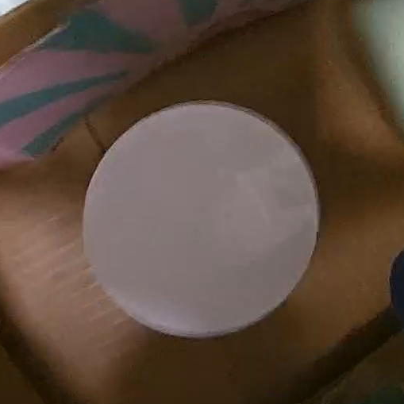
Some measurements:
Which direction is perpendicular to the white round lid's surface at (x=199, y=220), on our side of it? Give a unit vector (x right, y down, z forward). x=0.09, y=0.07, z=-0.99
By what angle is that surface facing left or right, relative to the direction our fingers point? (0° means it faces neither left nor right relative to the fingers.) 3° right
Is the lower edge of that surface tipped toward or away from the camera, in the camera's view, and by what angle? 6° away
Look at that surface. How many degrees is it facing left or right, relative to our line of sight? 5° right
